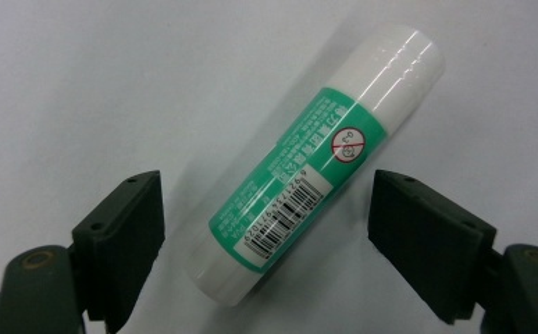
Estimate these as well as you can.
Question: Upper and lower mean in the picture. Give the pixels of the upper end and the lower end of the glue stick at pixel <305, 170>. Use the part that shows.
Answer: <422, 34> and <202, 290>

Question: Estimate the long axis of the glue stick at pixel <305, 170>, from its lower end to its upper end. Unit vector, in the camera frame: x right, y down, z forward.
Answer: [0.65, -0.76, -0.03]

